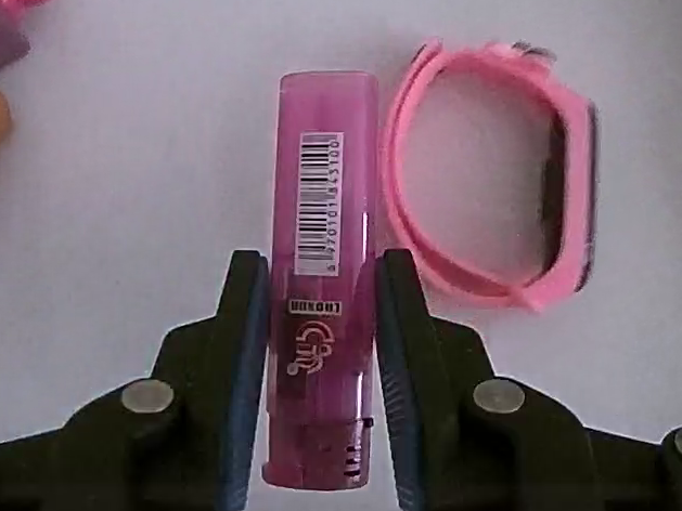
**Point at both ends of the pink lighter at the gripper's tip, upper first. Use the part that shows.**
330,70 and 314,489

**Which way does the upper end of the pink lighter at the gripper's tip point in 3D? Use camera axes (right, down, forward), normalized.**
(0.04, -1.00, -0.05)

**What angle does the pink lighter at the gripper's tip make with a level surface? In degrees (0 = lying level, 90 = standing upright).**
6 degrees

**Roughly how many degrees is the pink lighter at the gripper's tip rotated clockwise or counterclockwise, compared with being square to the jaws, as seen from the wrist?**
2 degrees clockwise

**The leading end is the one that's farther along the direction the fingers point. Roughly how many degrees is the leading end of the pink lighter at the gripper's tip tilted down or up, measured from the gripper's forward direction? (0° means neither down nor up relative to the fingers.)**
64 degrees up

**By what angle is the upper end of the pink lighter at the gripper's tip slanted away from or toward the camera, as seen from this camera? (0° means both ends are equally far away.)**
6 degrees toward the camera

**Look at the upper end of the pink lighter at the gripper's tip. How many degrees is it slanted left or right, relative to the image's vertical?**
2 degrees right

